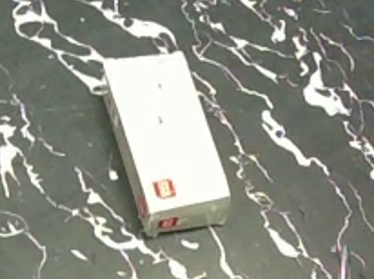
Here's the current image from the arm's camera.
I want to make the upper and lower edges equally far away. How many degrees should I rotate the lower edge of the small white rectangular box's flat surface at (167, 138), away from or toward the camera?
Turn it away from the camera by 28°
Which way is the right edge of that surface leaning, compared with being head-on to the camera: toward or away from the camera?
Away from the camera
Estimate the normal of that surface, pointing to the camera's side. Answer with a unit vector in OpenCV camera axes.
x=0.16, y=-0.47, z=-0.87
